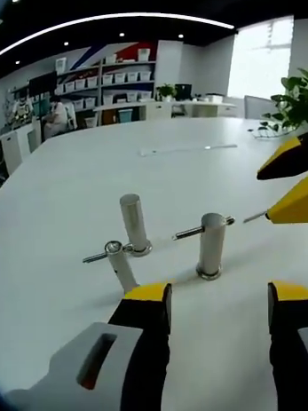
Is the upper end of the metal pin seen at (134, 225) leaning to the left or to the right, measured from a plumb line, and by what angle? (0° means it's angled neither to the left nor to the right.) 2° to the left
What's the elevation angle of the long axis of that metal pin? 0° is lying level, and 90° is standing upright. 88°
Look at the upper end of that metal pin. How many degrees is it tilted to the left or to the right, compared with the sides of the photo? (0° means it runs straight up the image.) 14° to the left
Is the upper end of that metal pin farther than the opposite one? Nope
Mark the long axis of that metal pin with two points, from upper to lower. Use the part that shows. (127, 194) and (143, 255)
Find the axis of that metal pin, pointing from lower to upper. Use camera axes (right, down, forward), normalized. (-0.12, -0.83, -0.55)
